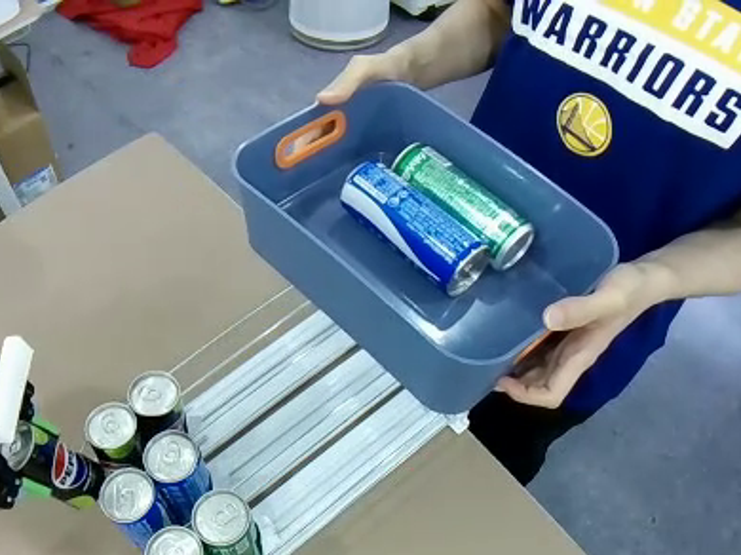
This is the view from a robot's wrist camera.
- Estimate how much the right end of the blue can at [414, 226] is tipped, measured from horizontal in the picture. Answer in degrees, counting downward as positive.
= 38
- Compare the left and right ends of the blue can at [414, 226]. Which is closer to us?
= the right end
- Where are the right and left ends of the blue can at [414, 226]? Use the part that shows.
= [478, 278] and [349, 176]
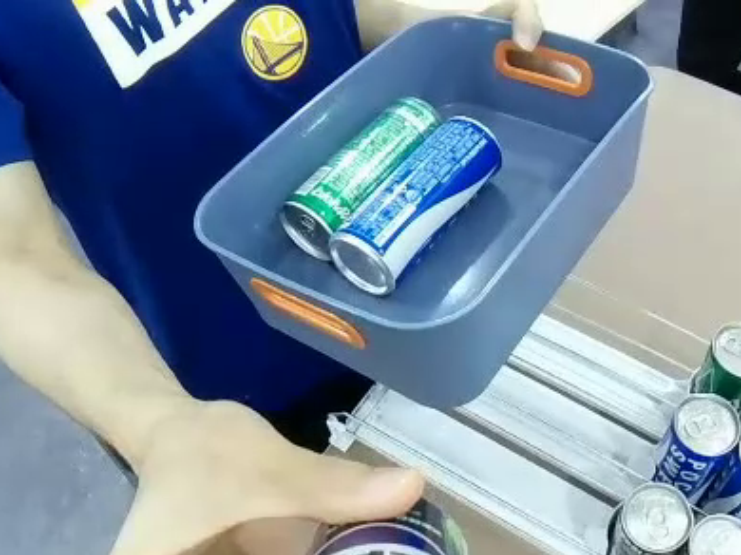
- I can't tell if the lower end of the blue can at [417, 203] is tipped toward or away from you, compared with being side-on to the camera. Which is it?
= toward me
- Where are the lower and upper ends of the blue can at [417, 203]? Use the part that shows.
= [348, 278] and [487, 129]
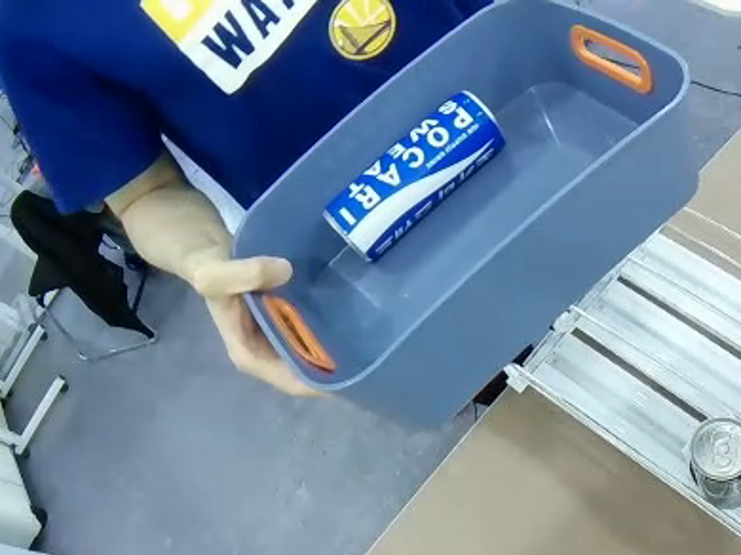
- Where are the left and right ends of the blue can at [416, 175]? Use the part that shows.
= [344, 240] and [490, 113]
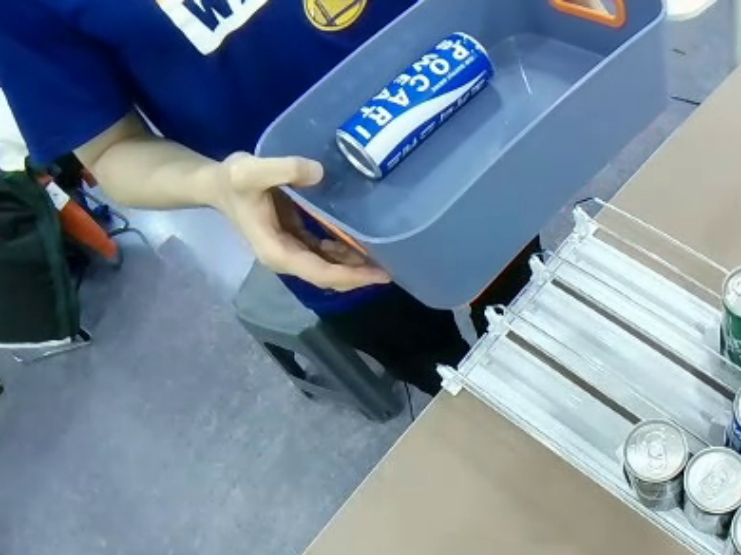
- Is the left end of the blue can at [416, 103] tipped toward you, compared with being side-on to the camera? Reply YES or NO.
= YES
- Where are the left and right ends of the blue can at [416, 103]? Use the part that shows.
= [350, 162] and [484, 47]
